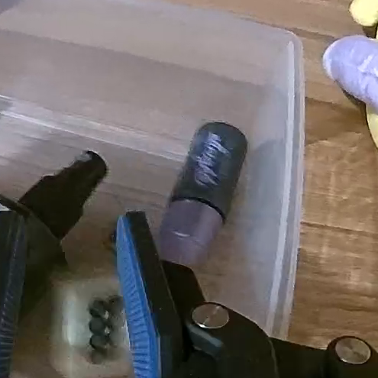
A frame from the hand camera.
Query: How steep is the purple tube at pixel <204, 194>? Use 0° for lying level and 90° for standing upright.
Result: 11 degrees
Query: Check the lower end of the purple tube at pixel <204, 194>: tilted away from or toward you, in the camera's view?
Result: Toward
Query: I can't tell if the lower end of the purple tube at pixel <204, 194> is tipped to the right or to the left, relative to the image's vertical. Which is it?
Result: Left
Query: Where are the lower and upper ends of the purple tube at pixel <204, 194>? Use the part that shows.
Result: <177, 264> and <229, 124>
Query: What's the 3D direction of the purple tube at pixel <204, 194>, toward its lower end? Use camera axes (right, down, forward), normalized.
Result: (-0.32, 0.83, -0.45)
